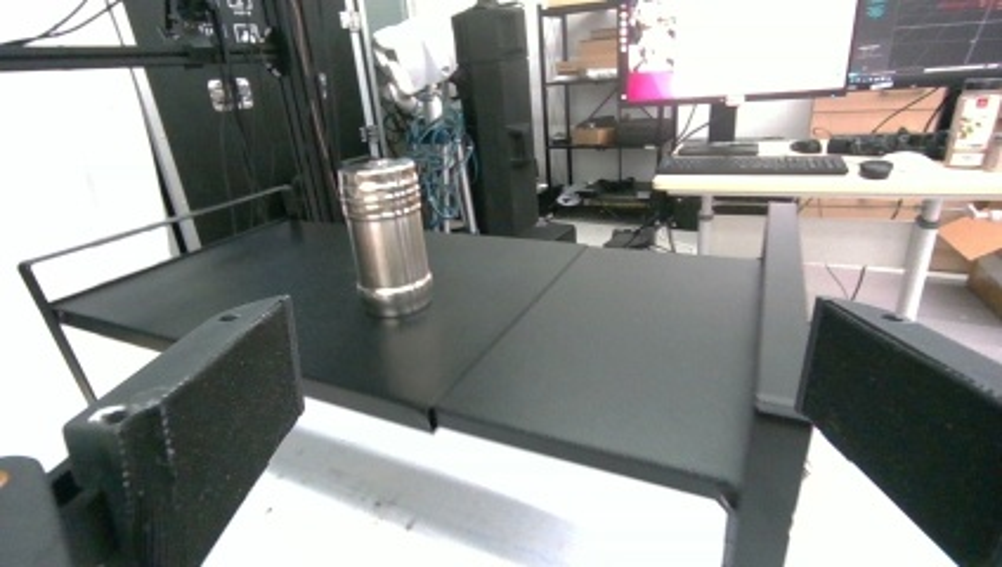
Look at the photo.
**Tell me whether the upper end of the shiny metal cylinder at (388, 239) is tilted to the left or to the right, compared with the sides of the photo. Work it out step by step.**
Ends: upper (375, 159); lower (401, 315)
Result: To the left.

